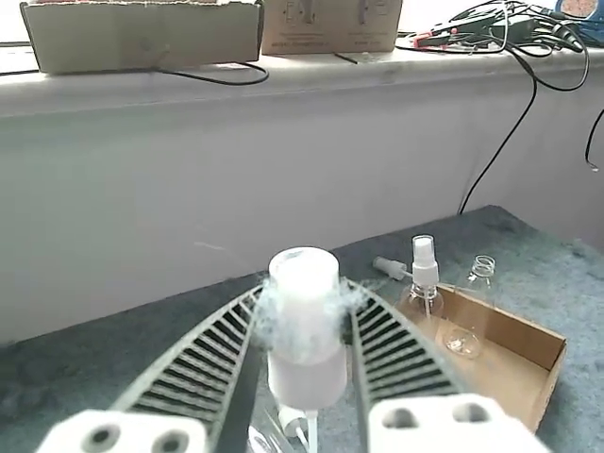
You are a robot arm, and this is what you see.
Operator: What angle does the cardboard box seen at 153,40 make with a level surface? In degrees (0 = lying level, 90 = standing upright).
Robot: 0°
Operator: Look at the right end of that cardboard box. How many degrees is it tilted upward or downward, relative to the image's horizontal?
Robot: 2° up
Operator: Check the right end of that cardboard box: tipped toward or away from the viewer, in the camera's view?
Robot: Away
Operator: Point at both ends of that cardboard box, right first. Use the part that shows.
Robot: 263,36 and 29,45
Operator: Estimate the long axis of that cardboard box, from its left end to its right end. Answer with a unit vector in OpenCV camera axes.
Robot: [0.89, -0.21, 0.40]
